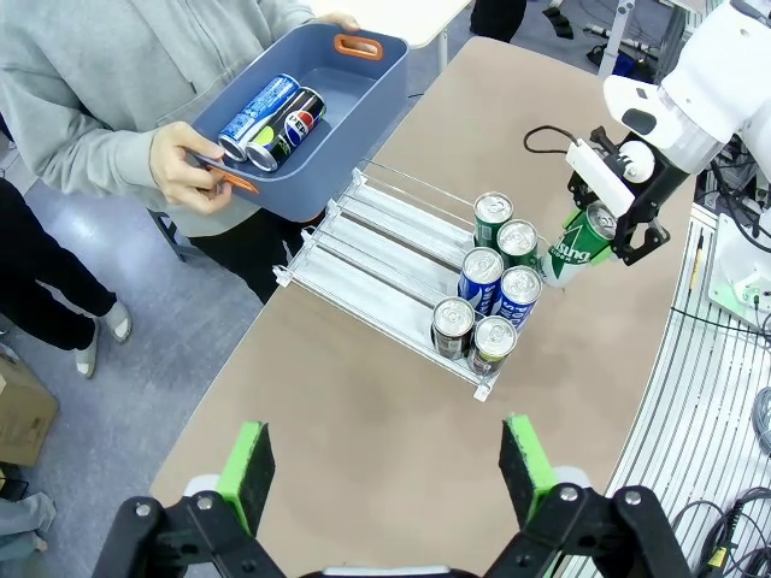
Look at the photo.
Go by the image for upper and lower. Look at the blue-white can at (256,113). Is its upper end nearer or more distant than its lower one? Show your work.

Ends: upper (293,78); lower (221,150)
Axis, lower to upper (right, down, forward): [0.53, -0.80, 0.29]
Result: More distant

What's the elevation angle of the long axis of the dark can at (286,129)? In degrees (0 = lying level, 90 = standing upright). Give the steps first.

Ends: lower (254,164); upper (319,95)
Axis, upper to lower (right, down, forward): [-0.51, 0.80, -0.33]
Up: [-0.10, -0.40, -0.91]
Result: 2°

